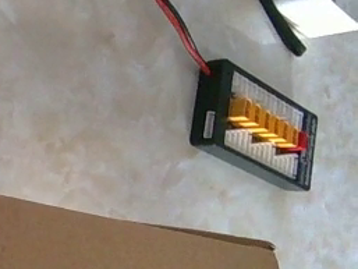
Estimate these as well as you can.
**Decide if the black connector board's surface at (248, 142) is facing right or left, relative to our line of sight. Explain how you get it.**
Normal (right, down, forward): [0.82, -0.01, -0.57]
Result: right

